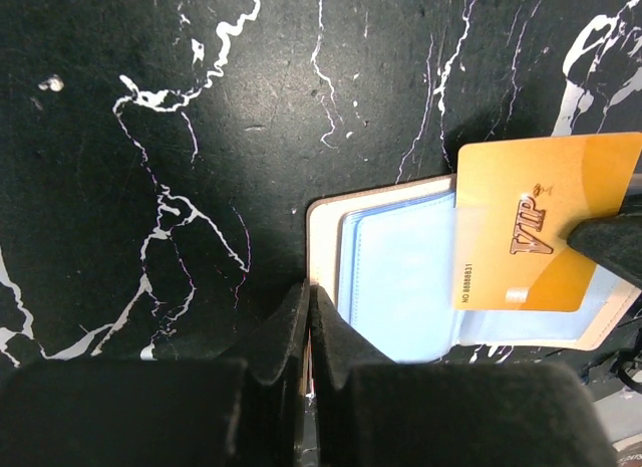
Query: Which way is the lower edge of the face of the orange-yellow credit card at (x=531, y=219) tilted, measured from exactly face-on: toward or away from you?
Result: away
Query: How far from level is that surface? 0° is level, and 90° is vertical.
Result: 34 degrees
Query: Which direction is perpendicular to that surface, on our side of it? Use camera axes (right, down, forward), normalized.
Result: [-0.20, 0.61, -0.77]
